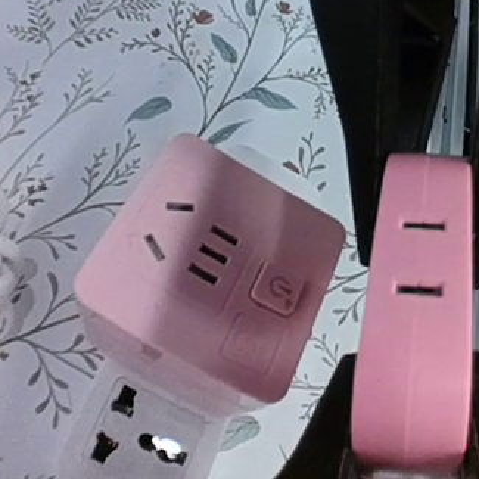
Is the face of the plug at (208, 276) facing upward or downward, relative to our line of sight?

up

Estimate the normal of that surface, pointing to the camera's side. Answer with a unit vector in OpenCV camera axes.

[0.21, -0.37, -0.91]

